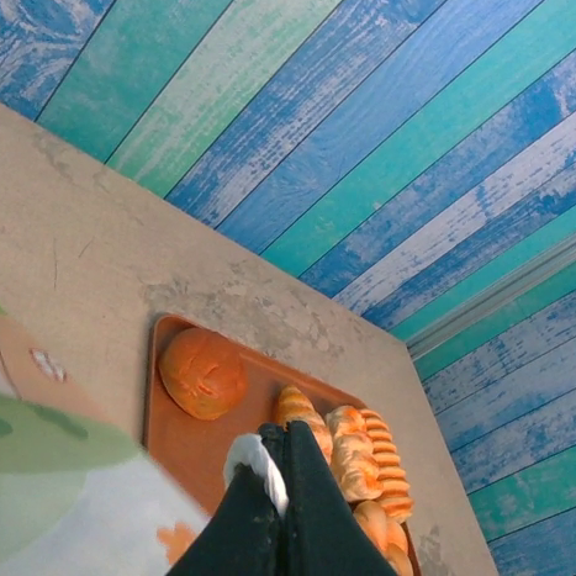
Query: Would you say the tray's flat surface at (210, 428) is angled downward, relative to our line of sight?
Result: No
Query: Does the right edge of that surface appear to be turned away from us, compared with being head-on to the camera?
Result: Yes
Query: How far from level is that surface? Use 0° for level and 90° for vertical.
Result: 1°
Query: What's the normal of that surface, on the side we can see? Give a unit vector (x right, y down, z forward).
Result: x=0.71, y=-0.55, z=-0.44
